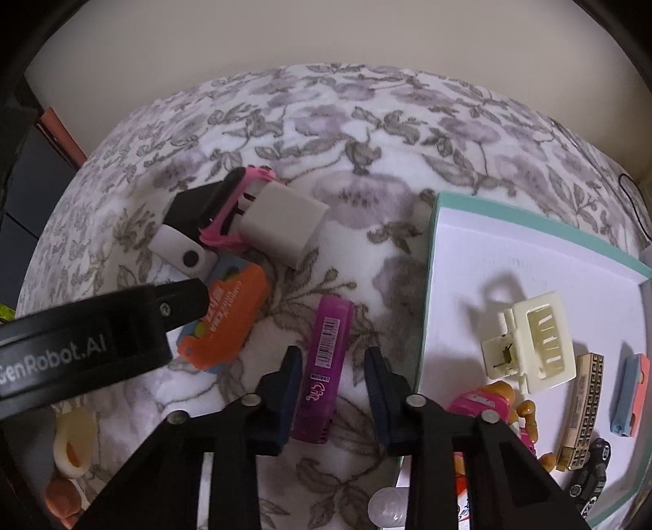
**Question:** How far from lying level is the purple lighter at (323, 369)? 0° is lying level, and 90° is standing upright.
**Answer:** 1°

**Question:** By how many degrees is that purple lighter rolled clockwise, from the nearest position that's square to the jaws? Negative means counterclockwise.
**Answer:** 14

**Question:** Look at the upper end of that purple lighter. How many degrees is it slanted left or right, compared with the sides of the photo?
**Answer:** 12° right

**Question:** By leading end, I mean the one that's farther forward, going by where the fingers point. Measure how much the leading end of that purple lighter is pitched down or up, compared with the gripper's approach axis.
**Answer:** 56° up

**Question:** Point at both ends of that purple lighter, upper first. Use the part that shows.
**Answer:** (338, 296) and (307, 442)

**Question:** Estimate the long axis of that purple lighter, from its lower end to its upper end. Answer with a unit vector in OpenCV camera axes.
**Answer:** (0.21, -0.89, 0.41)

